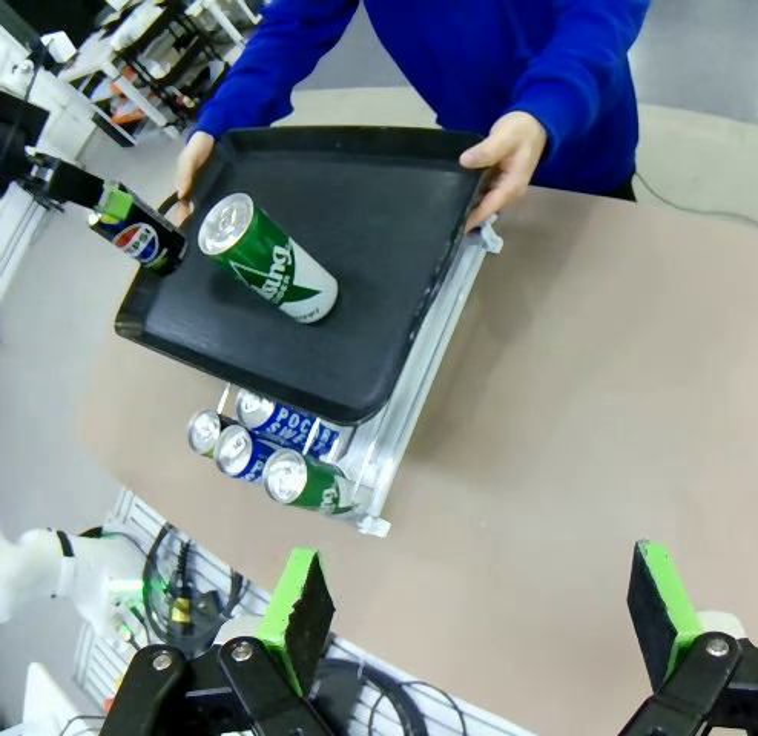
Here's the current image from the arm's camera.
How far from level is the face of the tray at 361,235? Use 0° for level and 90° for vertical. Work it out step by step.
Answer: Normal (right, down, forward): (-0.46, -0.30, -0.83)
Up: (-0.45, -0.37, -0.81)
Result: 4°
